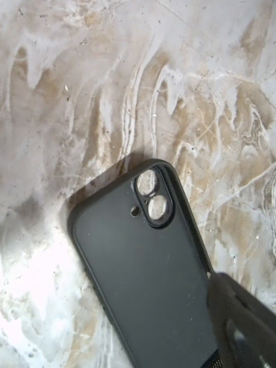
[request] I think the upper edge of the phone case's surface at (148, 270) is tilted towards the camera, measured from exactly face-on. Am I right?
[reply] yes
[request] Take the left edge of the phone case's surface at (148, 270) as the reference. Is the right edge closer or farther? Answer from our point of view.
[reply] farther
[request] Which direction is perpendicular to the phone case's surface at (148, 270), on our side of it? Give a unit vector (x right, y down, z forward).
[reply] [0.56, 0.14, -0.82]
